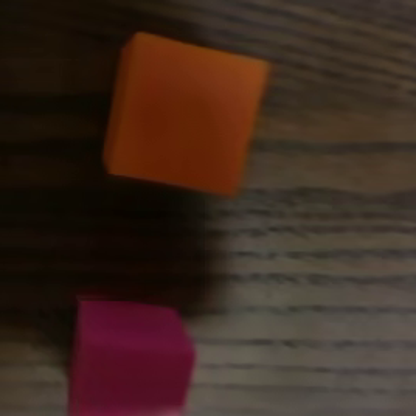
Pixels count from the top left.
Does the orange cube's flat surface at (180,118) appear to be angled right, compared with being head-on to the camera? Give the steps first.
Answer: Normal (right, down, forward): (0.27, 0.20, -0.94)
Result: yes
